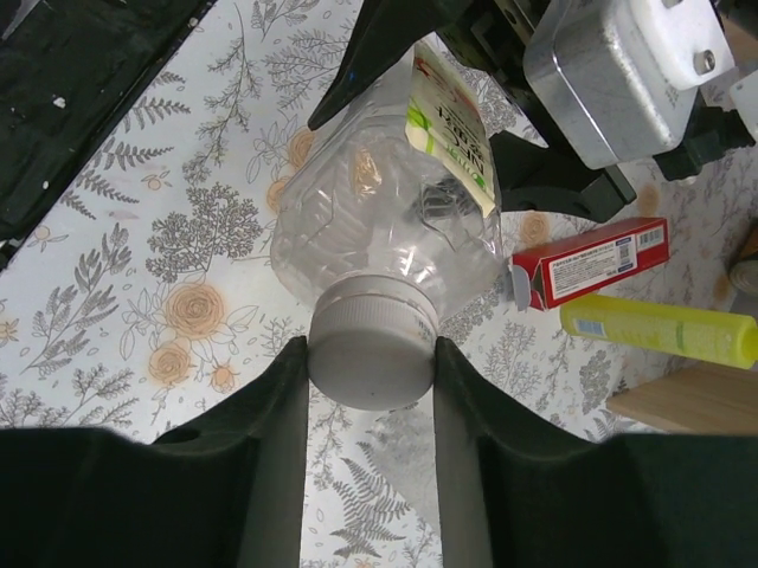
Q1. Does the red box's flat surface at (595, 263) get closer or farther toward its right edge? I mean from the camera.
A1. Farther.

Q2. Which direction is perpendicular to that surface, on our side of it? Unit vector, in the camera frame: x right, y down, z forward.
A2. (0.43, 0.08, -0.90)

